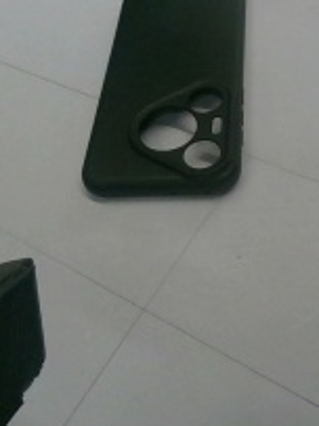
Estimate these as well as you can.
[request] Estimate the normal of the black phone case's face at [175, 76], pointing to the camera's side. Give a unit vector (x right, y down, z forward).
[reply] [-0.23, -0.55, -0.80]
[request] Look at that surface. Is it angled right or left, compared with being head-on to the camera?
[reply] Left
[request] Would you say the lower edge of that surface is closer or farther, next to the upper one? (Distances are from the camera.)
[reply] Closer
